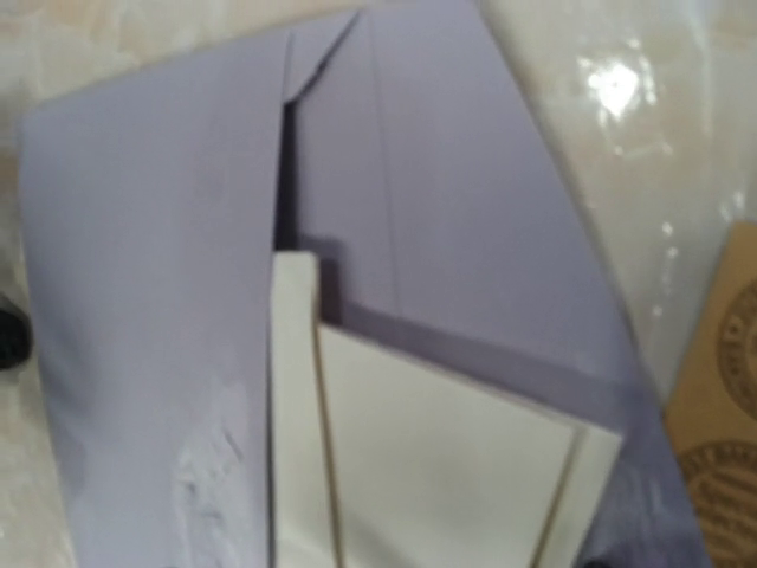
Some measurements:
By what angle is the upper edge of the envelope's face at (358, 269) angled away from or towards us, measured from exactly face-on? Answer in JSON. {"direction": "towards", "degrees": 2}
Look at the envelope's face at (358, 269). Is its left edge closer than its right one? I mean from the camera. no
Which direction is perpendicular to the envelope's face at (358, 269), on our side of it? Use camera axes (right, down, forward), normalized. x=-0.42, y=0.05, z=-0.91
